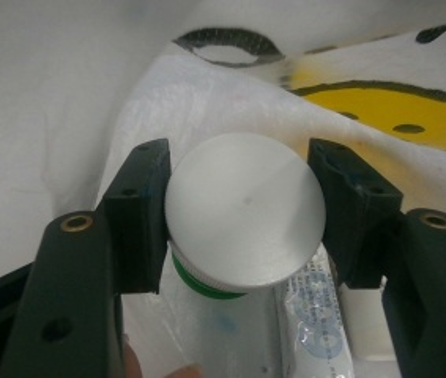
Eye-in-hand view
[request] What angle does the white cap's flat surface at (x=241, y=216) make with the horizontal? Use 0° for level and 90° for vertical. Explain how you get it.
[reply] Normal (right, down, forward): x=0.07, y=-0.36, z=-0.93
Up: x=0.05, y=-0.57, z=-0.82
Result: 14 degrees
